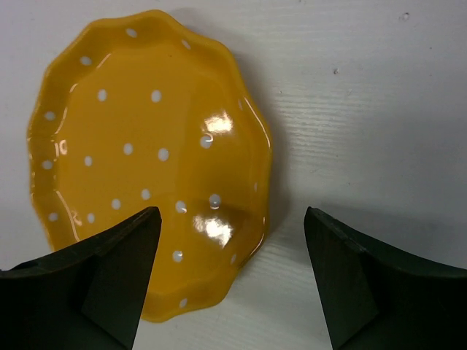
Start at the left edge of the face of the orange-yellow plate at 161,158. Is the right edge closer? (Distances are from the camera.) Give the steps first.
Normal (right, down, forward): [-0.38, 0.11, -0.92]
Result: Yes.
